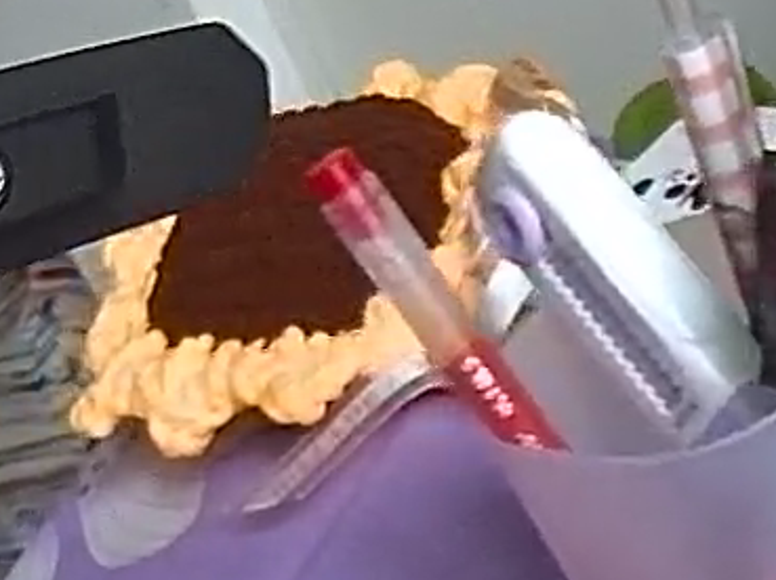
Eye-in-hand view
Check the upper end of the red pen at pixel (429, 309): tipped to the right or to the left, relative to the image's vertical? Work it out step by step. Ends: upper (321, 157); lower (542, 459)
Result: To the left.
